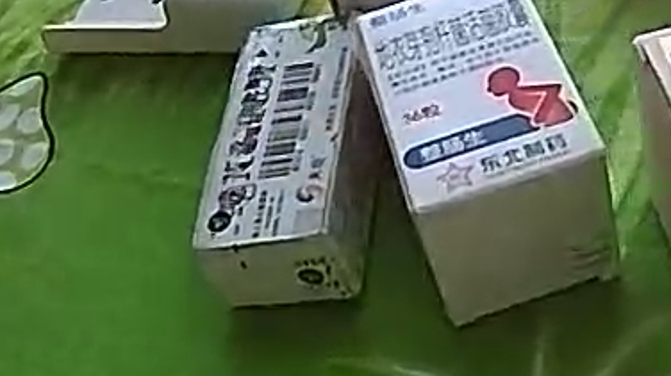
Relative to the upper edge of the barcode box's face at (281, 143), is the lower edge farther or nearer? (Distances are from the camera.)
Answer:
Nearer
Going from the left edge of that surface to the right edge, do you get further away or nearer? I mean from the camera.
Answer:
Nearer
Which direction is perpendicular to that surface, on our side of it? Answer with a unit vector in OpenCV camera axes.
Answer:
x=-0.33, y=-0.62, z=-0.71
